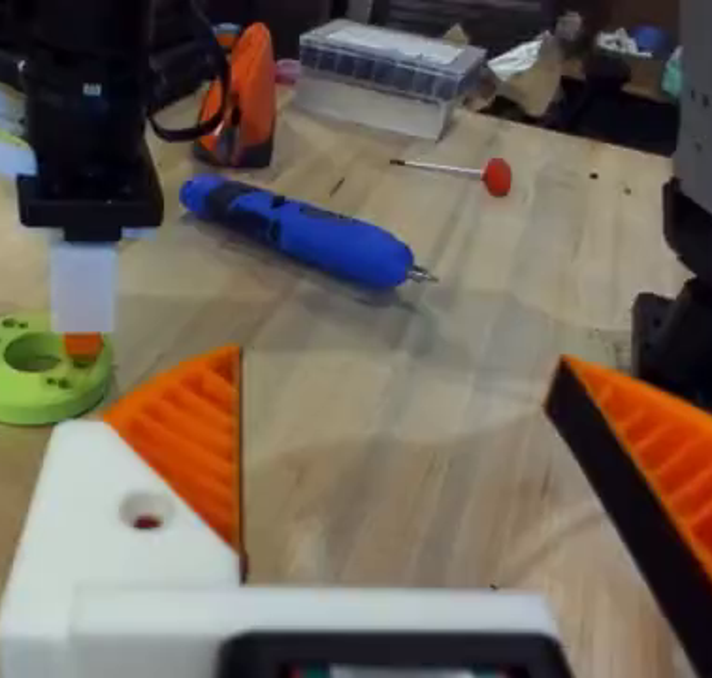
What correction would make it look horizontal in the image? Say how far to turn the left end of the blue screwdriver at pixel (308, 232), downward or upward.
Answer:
turn it 21 degrees down
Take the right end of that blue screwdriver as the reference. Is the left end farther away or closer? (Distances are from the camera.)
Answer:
farther away
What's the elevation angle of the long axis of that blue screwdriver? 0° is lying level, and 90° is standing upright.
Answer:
1 degree
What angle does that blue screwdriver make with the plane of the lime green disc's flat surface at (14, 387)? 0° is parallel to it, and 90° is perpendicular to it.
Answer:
2 degrees
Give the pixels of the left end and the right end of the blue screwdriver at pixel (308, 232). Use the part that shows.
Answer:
(183, 184) and (435, 281)
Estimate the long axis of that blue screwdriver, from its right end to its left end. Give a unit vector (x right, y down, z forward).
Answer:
(-0.88, -0.40, 0.28)
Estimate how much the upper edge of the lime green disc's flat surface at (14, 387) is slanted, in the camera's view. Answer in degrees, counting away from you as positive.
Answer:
48
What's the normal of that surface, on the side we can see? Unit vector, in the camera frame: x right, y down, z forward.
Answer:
(0.20, -0.78, -0.59)
